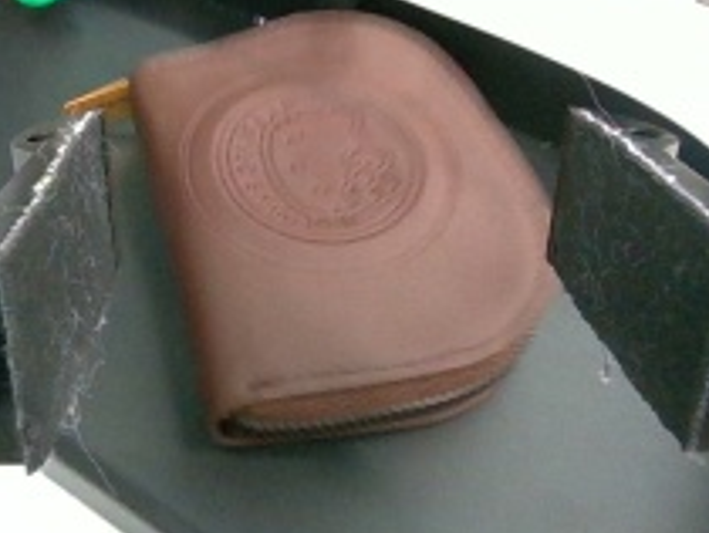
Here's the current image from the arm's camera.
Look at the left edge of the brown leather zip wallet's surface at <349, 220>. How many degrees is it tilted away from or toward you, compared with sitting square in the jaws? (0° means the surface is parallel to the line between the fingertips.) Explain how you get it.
Normal (right, down, forward): x=0.08, y=-0.53, z=-0.84
Line between the fingertips: x=0.99, y=0.00, z=0.11
Result: 1 degree away.

